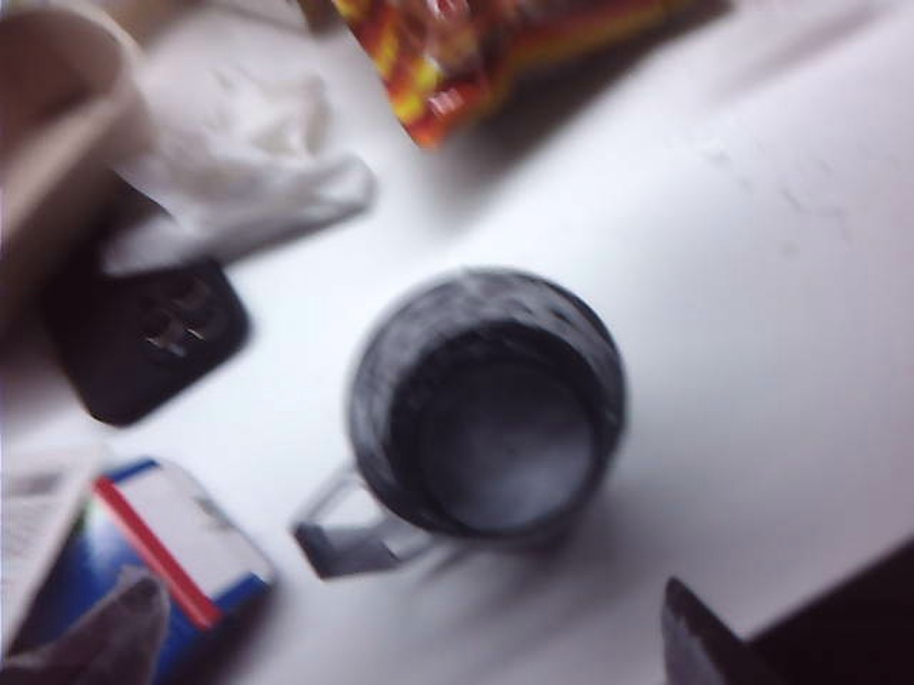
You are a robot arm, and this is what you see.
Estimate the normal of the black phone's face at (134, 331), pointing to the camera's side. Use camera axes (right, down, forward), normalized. x=-0.16, y=-0.33, z=-0.93
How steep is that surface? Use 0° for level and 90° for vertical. 2 degrees
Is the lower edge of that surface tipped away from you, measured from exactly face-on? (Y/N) N
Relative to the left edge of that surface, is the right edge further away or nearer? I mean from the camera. nearer
